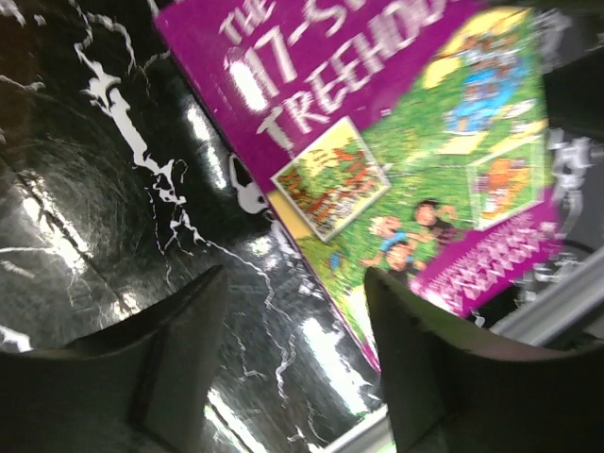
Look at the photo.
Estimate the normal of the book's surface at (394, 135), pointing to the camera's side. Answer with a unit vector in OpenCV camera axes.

(0.26, 0.37, -0.89)

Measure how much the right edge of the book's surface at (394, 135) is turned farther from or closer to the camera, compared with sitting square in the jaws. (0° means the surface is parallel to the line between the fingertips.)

15 degrees farther

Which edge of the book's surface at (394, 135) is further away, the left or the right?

Right

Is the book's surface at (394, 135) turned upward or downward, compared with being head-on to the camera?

Down

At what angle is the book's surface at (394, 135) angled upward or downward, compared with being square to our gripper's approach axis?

26 degrees up

